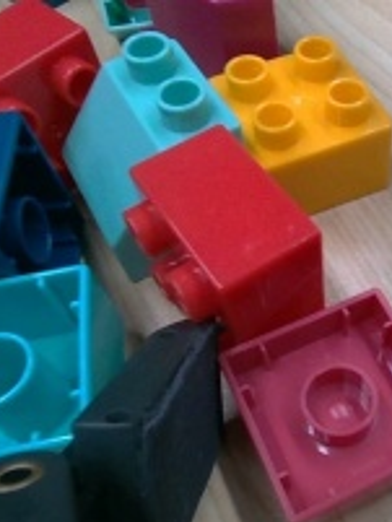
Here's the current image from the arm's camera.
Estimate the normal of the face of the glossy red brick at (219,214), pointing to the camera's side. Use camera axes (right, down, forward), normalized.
(-0.20, -0.54, -0.82)
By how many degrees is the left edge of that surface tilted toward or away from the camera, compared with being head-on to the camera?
away by 12°
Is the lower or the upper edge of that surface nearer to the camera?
lower
